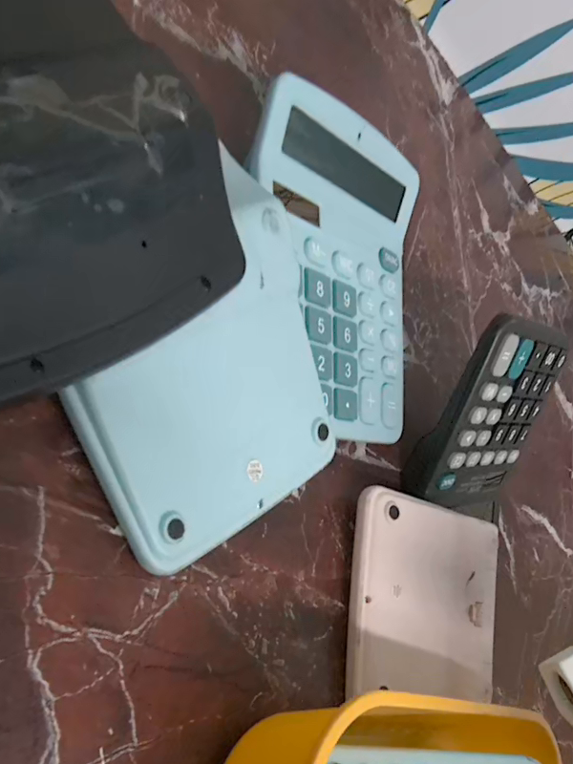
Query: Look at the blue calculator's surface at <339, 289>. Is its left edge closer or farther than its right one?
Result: Closer.
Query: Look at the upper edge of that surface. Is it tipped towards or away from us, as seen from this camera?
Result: Away from us.
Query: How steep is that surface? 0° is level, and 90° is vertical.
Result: 7°.
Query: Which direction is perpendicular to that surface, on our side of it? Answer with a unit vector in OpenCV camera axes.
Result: [0.74, -0.15, -0.66]
